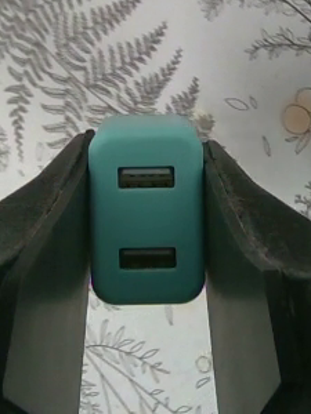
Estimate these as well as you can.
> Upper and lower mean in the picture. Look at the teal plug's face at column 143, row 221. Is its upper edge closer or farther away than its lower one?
Closer
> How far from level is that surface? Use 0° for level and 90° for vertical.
36 degrees
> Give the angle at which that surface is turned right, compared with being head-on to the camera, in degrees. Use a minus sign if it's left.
1
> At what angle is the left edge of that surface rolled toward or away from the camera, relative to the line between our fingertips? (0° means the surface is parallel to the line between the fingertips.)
Toward by 2 degrees
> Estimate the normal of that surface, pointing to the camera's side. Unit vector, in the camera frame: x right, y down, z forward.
x=0.04, y=0.23, z=-0.97
